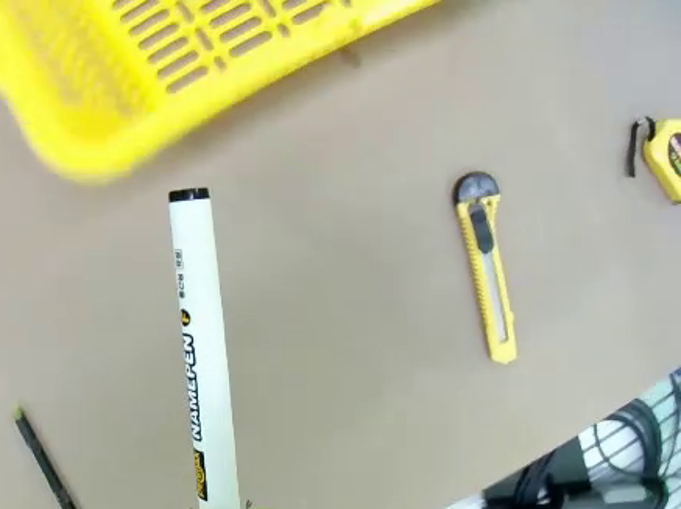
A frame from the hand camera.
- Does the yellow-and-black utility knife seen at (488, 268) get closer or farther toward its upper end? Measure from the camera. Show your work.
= Ends: upper (467, 173); lower (502, 363)
Axis, lower to upper (right, down, forward): [-0.24, -0.96, -0.13]
Result: closer
